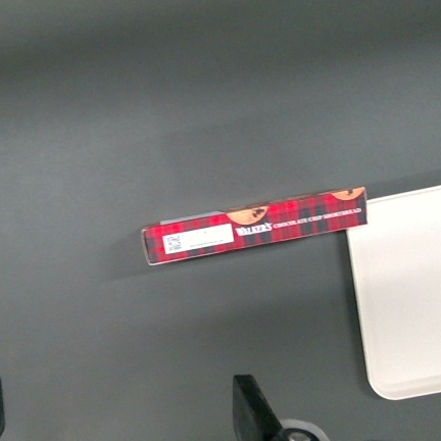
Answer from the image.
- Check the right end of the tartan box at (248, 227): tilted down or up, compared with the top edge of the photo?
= up
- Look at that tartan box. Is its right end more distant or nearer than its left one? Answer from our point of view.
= more distant
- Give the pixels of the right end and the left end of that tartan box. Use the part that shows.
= (367, 205) and (143, 246)
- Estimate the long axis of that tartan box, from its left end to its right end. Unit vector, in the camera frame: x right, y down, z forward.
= x=0.97, y=-0.18, z=0.16
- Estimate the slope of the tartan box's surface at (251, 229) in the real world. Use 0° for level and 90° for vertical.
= 1°
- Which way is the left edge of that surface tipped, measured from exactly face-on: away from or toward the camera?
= toward
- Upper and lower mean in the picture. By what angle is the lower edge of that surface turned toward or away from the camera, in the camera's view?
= away by 4°
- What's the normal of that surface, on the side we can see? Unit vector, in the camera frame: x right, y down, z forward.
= x=0.17, y=0.05, z=-0.98
